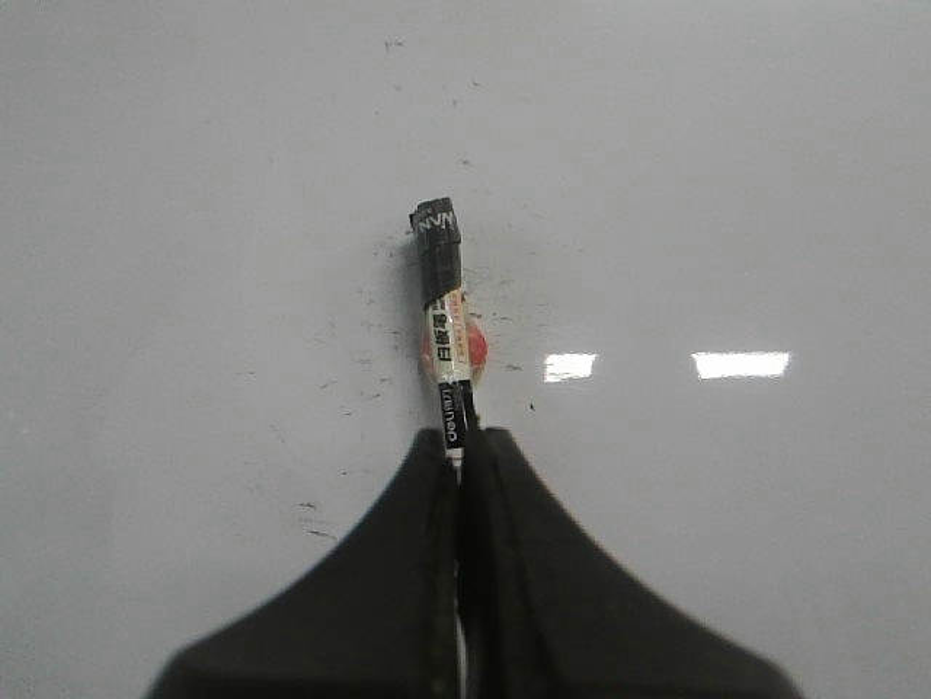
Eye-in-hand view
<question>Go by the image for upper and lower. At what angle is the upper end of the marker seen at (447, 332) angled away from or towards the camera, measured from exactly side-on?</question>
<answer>away by 8°</answer>
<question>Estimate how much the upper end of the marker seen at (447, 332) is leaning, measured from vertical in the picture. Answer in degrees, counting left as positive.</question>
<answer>7</answer>
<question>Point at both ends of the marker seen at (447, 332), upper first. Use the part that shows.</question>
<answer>(432, 199) and (463, 466)</answer>
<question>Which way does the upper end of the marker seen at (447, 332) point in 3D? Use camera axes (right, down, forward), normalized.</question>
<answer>x=-0.12, y=-0.99, z=0.10</answer>
